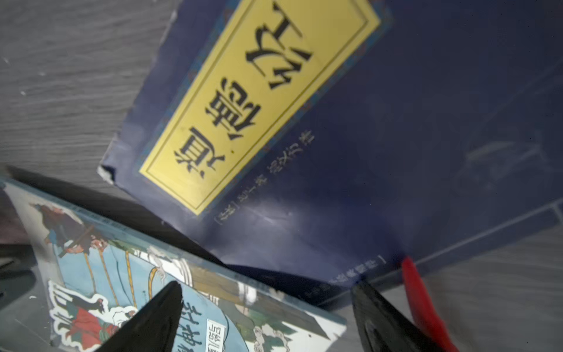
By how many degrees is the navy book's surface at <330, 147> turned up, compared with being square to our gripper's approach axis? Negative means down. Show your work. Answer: Normal (right, down, forward): (-0.13, 0.49, -0.86)
Fingers: (-0.03, -0.44, 0.90)
Result: -4
